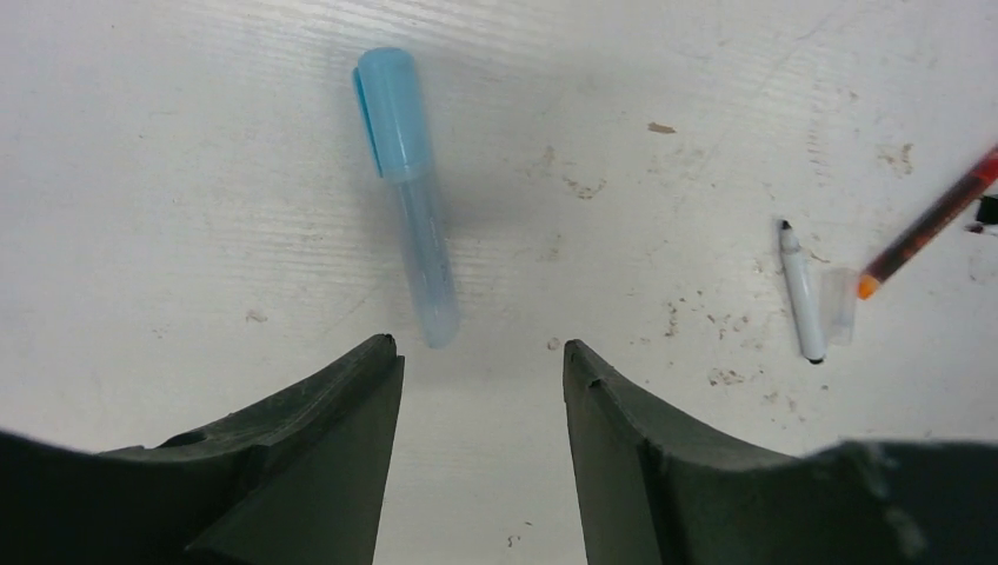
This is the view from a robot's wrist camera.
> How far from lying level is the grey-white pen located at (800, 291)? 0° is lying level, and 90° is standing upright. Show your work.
Ends: lower (818, 364); upper (783, 220)
Axis, upper to lower (right, down, forward): (0.44, 0.80, 0.40)
Up: (0.15, 0.37, -0.92)
Result: 0 degrees
